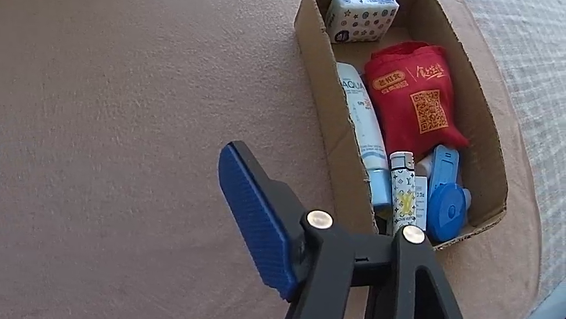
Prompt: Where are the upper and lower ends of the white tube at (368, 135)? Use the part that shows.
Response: (343, 60) and (386, 212)

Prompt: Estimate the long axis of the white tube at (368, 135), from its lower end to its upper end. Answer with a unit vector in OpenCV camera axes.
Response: [-0.17, -0.91, 0.39]

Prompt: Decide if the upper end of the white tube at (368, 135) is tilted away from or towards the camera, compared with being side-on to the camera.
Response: Away.

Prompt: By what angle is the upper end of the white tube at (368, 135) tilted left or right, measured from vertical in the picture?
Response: 16° left.

